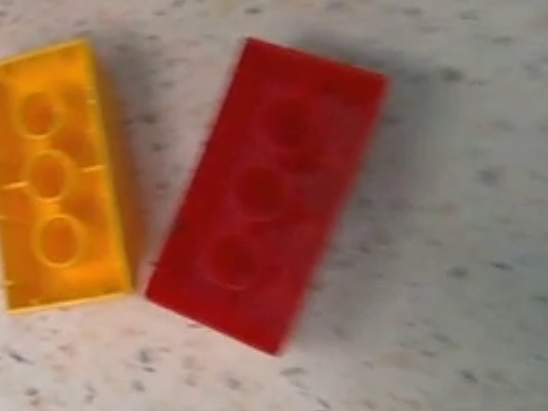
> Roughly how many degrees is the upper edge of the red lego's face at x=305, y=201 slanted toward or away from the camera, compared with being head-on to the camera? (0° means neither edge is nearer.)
7 degrees away from the camera
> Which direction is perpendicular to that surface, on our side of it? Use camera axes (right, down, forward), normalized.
x=-0.12, y=-0.13, z=-0.98
